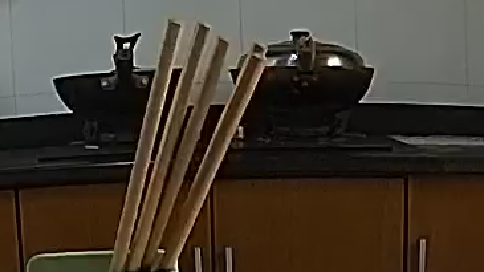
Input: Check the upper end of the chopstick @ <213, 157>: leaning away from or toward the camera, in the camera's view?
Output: toward
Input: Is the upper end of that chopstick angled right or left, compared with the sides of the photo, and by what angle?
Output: right by 25°
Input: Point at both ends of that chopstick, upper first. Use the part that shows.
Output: <264, 47> and <162, 268>
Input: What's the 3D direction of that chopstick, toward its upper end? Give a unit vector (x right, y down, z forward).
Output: x=0.40, y=-0.86, z=-0.31
